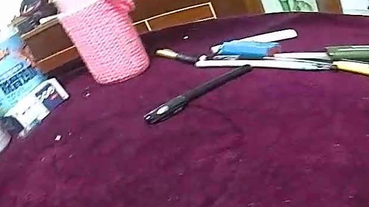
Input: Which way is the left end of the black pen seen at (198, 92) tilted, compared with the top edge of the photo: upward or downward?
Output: Downward.
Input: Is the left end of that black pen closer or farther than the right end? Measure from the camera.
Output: Closer.
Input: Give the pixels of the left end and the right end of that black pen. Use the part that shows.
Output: (146, 122) and (250, 65)
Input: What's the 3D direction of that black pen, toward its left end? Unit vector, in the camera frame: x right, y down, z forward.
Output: [-0.70, 0.44, -0.56]
